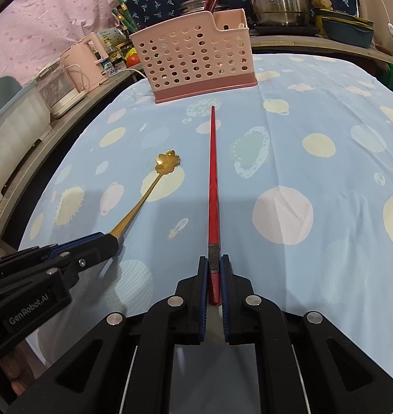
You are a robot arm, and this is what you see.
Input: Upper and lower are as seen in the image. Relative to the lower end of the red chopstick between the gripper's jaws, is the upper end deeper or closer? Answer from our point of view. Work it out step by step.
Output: Ends: upper (x=212, y=105); lower (x=214, y=306)
Axis, lower to upper (right, down, forward): (0.04, -0.80, 0.60)
Result: Deeper.
